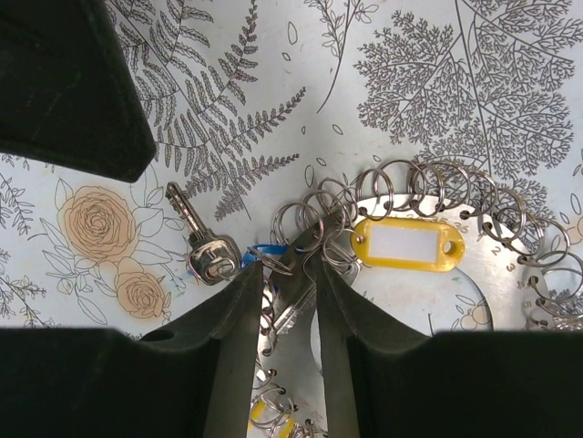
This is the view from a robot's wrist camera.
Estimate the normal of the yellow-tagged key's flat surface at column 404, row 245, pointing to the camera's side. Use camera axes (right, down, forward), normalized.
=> (-0.05, -0.02, -1.00)
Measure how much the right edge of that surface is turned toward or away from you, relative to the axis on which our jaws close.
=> toward me by 3 degrees
